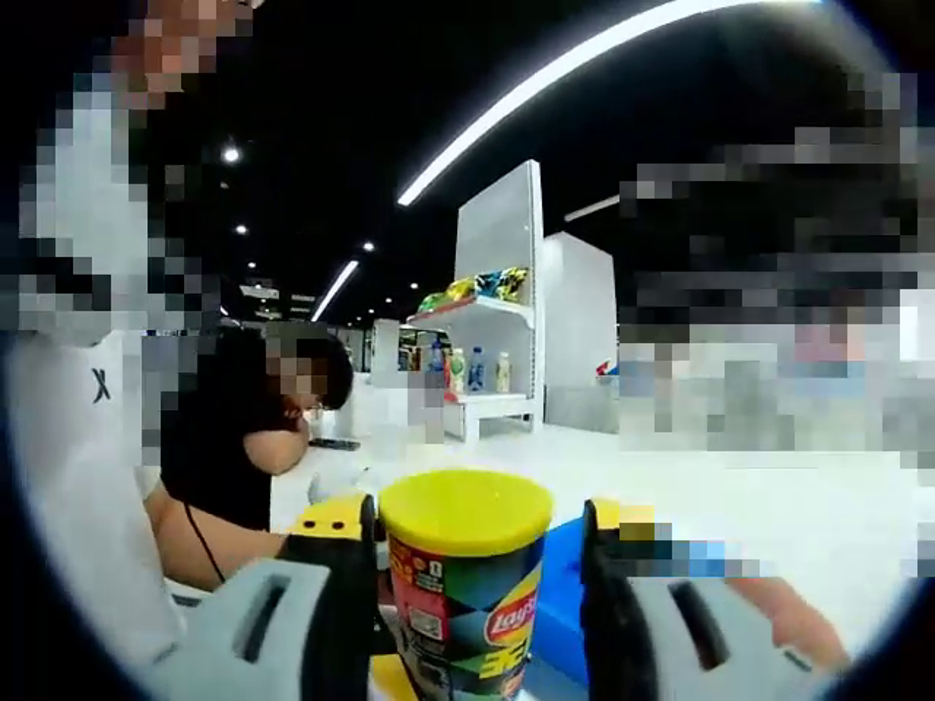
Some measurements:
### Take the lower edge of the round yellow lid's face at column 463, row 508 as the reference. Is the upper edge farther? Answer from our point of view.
yes

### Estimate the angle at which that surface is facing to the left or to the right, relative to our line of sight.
7 degrees right

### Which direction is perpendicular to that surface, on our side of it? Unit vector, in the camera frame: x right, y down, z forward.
(0.08, -1.00, -0.04)

